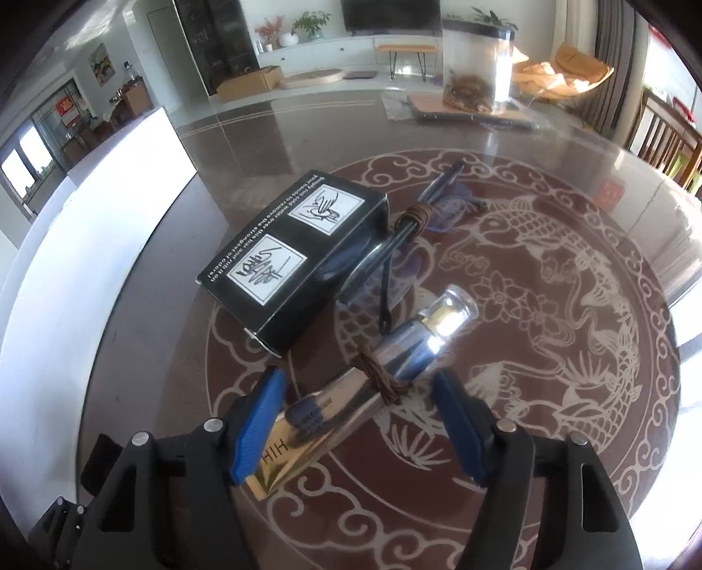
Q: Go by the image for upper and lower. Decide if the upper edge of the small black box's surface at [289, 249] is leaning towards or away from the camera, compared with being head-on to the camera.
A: away
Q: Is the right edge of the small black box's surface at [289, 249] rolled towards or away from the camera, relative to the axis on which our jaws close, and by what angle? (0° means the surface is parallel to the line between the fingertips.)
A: 6° towards
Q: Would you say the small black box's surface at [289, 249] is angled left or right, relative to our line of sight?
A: left
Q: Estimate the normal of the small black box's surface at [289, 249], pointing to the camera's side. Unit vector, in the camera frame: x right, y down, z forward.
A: [-0.12, -0.52, -0.85]
